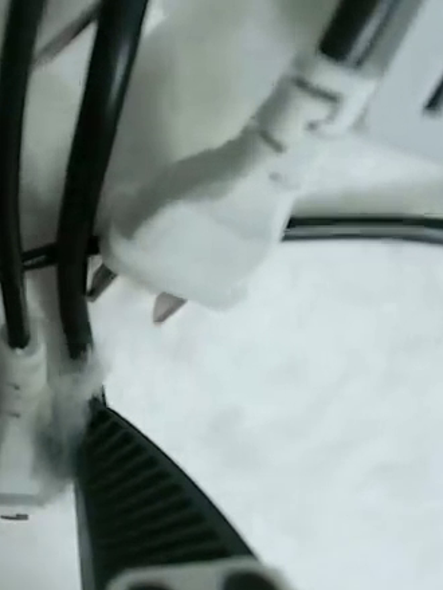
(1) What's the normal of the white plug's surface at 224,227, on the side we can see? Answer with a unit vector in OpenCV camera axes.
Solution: x=0.02, y=0.73, z=-0.69
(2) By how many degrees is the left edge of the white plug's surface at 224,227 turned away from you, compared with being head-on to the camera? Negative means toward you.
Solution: -3
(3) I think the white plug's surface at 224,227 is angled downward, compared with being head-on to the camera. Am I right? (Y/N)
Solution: Y
